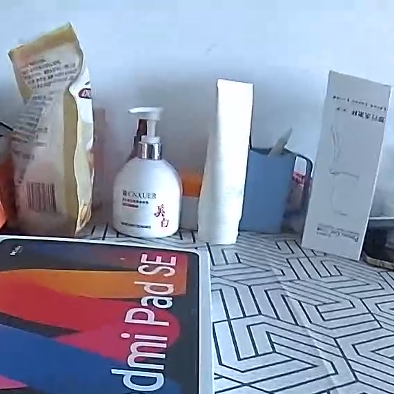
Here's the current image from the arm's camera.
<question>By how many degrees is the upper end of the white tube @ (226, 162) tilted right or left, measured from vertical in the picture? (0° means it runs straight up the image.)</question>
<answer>8 deg right</answer>
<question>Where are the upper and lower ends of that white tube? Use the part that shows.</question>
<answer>(237, 81) and (215, 244)</answer>
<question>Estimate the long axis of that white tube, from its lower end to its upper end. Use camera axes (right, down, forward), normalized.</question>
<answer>x=0.12, y=-0.97, z=-0.19</answer>
